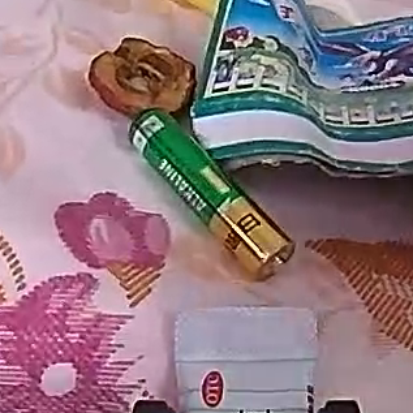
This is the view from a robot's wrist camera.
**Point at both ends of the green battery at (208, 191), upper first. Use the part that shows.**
(137, 115) and (279, 268)

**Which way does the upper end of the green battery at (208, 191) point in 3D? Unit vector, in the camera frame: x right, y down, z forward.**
(-0.62, -0.68, 0.38)

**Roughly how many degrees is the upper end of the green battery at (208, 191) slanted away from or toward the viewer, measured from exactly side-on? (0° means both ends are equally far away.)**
away by 24°

